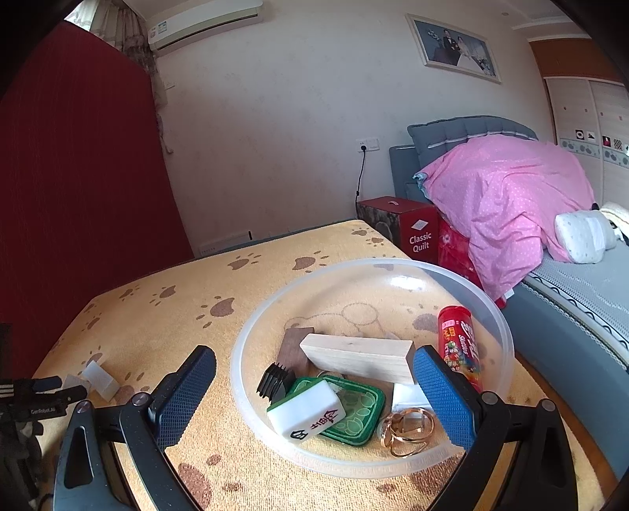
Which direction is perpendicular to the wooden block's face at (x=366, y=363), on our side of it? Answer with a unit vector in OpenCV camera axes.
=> x=-0.53, y=0.50, z=-0.68
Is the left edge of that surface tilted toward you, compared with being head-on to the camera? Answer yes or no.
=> no
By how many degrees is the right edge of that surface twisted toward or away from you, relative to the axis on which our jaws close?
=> toward by 32 degrees
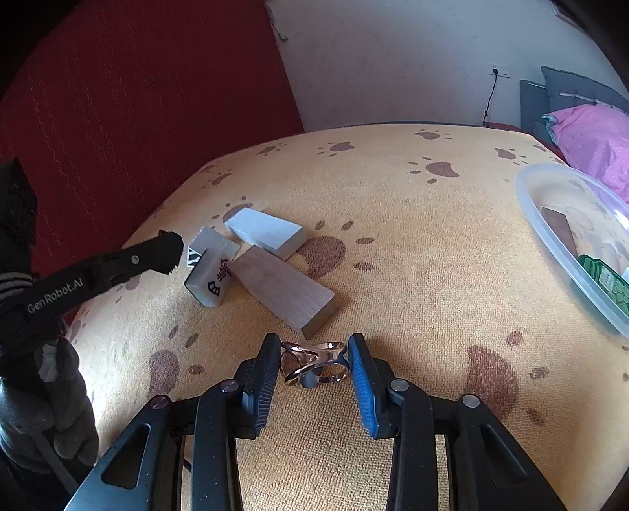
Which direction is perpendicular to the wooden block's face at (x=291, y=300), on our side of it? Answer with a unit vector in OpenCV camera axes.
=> x=-0.26, y=-0.67, z=-0.70
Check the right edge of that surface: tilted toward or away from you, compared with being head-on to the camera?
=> toward
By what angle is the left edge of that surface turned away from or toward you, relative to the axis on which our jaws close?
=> away by 15 degrees
